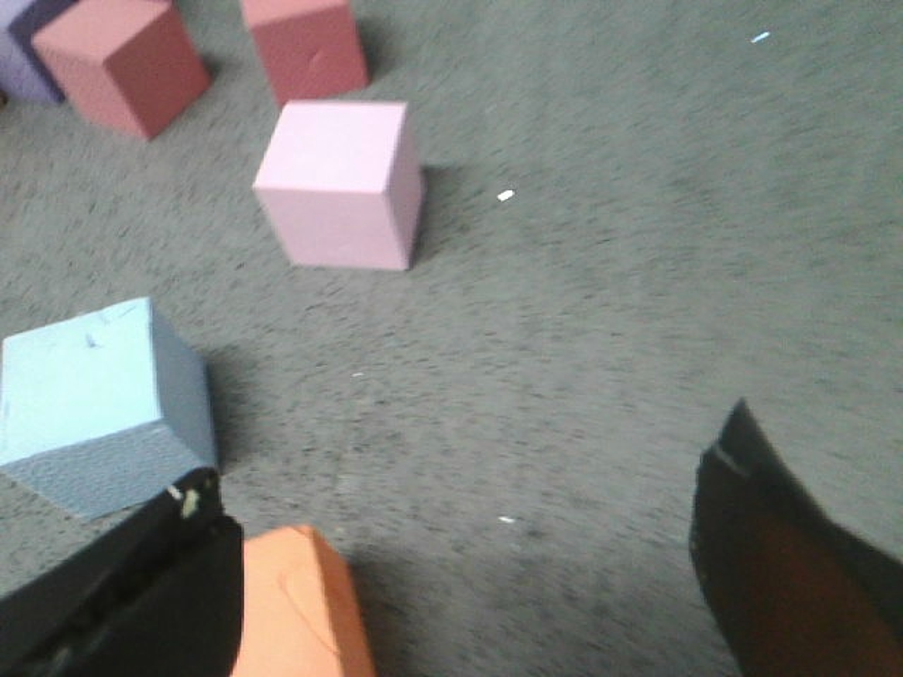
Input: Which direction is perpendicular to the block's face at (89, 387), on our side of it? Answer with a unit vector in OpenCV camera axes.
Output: (-0.06, -0.55, -0.83)
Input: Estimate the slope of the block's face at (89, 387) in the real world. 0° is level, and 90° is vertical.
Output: 1 degree
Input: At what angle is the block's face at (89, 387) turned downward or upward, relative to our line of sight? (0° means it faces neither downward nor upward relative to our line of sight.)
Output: 34 degrees upward
